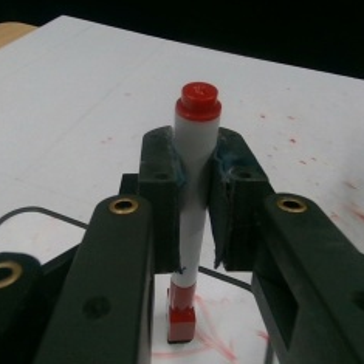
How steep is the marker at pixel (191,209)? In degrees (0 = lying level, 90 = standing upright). 75 deg
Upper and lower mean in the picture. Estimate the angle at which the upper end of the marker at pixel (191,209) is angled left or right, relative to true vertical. 4 deg left
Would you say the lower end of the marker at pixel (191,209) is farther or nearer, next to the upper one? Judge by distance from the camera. Farther
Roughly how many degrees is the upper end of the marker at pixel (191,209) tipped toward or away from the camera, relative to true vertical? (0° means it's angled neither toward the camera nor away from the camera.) 14 deg away from the camera
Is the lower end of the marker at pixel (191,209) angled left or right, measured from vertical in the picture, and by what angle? 5 deg left
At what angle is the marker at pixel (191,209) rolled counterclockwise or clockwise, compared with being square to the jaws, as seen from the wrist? 3 deg clockwise
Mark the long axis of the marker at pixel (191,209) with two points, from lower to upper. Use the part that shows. (179,344) and (203,82)
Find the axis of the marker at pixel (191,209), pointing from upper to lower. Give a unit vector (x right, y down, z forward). (-0.06, 0.87, 0.48)
